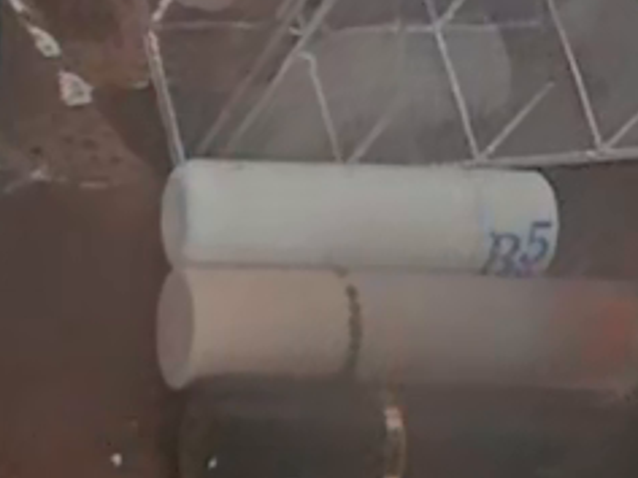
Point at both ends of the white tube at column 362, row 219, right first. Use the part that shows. column 559, row 229 and column 160, row 209
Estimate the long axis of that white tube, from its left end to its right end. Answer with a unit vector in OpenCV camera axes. [0.92, 0.04, 0.39]
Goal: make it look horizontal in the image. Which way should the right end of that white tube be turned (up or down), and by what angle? Turn it up by 3 deg.
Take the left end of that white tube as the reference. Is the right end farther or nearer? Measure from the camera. Farther.
